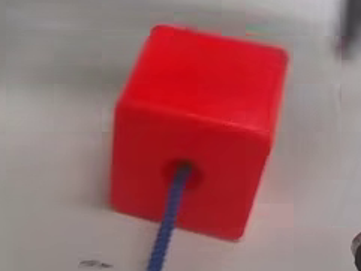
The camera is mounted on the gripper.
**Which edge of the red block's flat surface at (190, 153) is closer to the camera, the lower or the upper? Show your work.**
Normal (right, down, forward): [-0.19, 0.55, -0.81]
Result: upper

